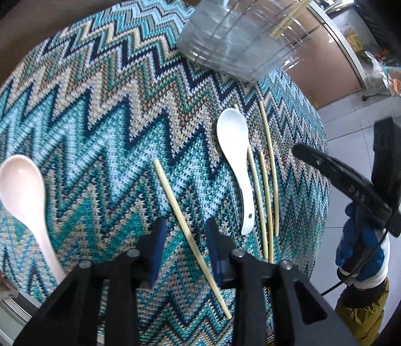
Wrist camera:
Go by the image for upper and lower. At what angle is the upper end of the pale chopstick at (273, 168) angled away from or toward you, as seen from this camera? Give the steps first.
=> Ends: upper (259, 100); lower (276, 236)
Axis, lower to upper (right, down, forward): [-0.04, -0.98, 0.20]
Result: away from me by 13 deg
